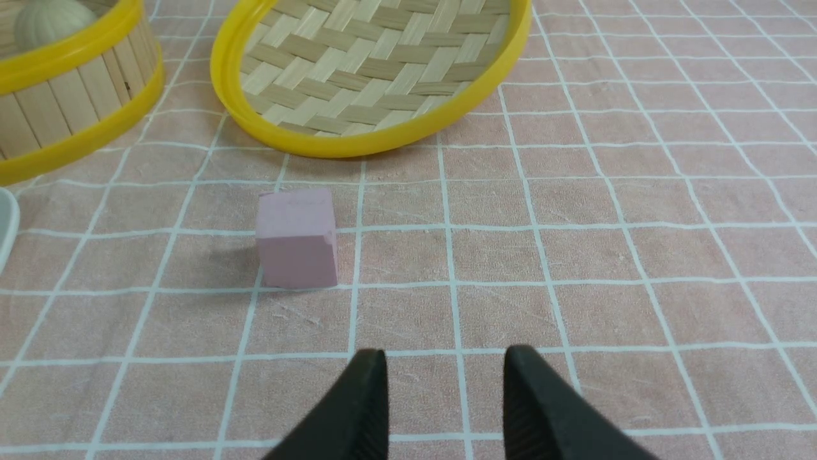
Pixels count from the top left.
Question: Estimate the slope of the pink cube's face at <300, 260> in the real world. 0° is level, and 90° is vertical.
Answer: 89°

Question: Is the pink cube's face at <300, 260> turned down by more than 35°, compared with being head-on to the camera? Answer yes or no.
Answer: yes

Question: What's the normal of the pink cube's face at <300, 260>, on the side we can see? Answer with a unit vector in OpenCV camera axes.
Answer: [0.05, 0.68, -0.73]

